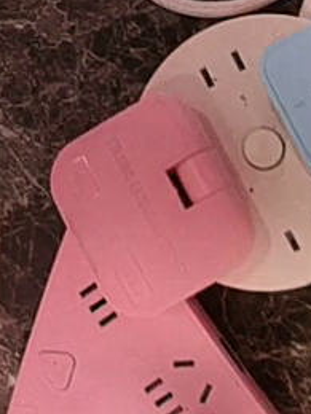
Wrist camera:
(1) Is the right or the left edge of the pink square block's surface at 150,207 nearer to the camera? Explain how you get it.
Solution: Normal (right, down, forward): (-0.21, 0.00, -0.98)
Result: the right edge
